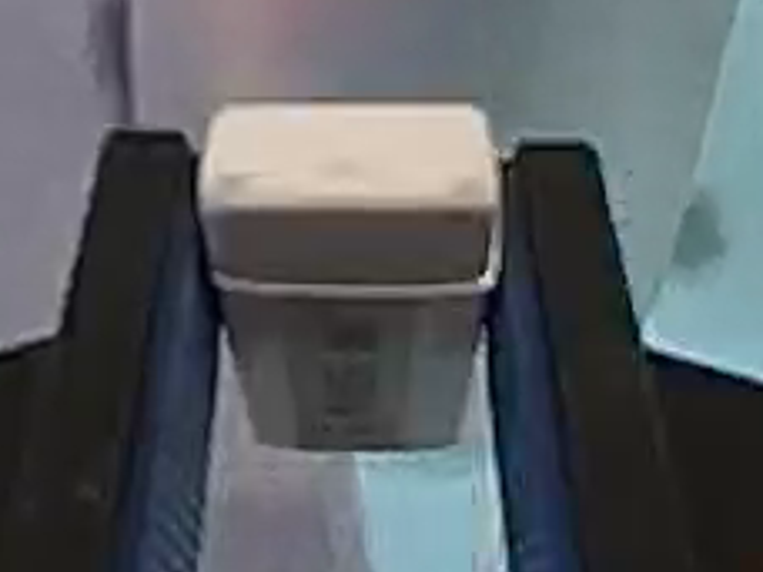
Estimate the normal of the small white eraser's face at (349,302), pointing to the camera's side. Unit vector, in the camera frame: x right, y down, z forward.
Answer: [0.02, 0.82, -0.57]
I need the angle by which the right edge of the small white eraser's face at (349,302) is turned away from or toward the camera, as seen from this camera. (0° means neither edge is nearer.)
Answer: 0 deg.
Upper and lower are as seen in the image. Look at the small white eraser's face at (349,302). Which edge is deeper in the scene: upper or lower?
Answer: Lower.
